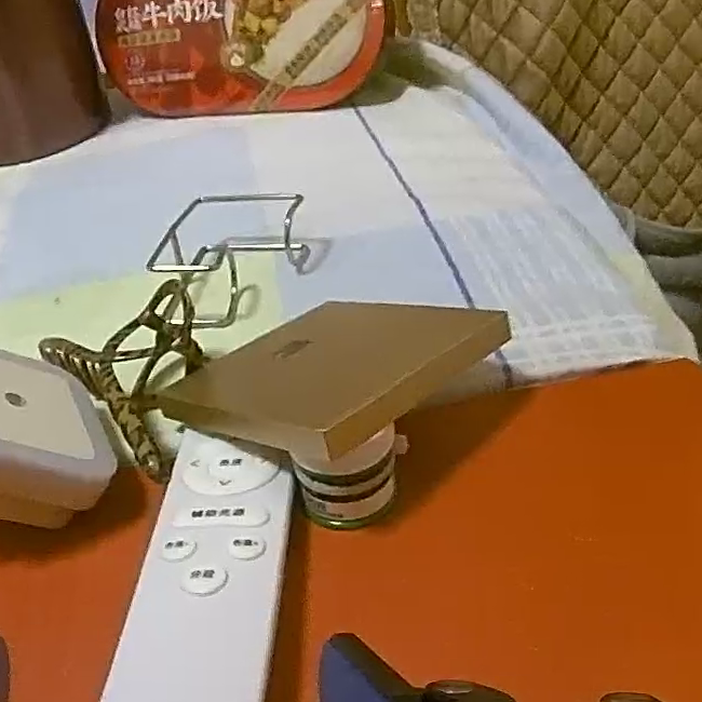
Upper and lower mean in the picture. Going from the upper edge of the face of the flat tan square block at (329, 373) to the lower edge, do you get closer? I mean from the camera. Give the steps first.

Normal (right, down, forward): x=-0.25, y=-0.90, z=-0.35
Result: yes

